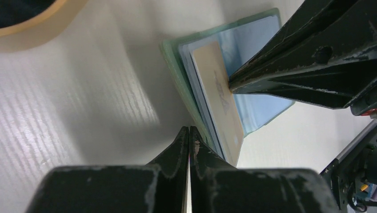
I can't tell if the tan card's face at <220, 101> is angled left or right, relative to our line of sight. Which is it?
right
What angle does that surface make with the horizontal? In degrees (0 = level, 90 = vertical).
33°
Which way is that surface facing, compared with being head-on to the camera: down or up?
up
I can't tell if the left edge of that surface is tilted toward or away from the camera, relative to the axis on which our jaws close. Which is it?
toward the camera
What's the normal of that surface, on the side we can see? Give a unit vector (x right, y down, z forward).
[0.86, -0.14, -0.49]
